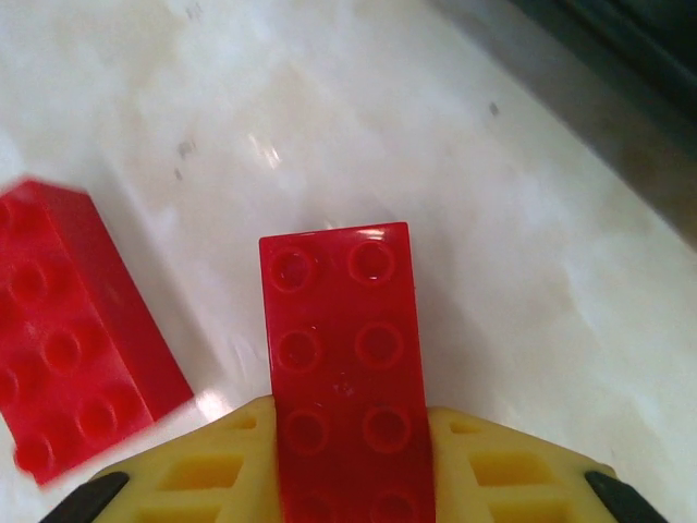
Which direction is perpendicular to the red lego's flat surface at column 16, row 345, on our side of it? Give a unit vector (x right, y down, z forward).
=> x=0.04, y=-0.08, z=-1.00
